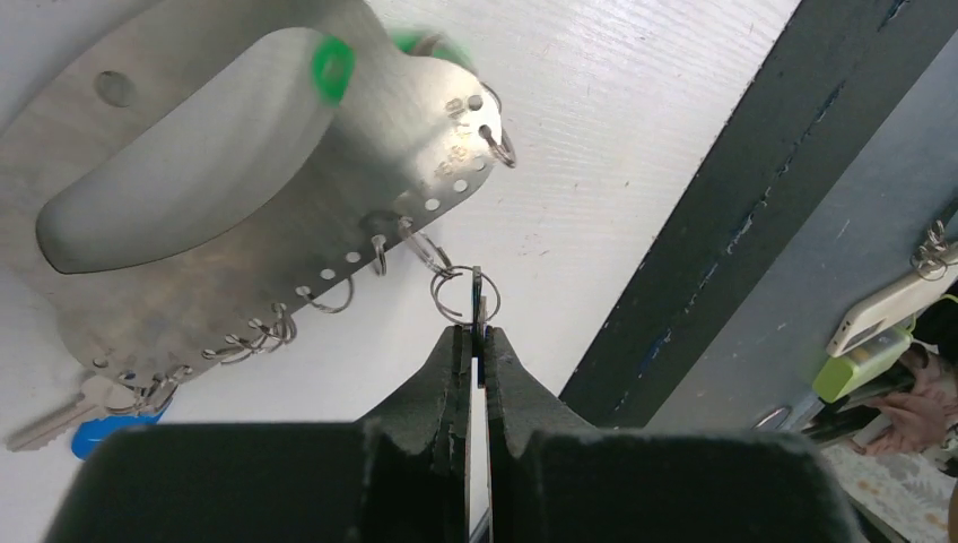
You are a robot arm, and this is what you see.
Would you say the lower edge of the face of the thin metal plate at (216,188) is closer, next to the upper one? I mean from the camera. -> no
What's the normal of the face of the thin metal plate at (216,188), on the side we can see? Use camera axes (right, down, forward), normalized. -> (0.30, 0.58, -0.75)
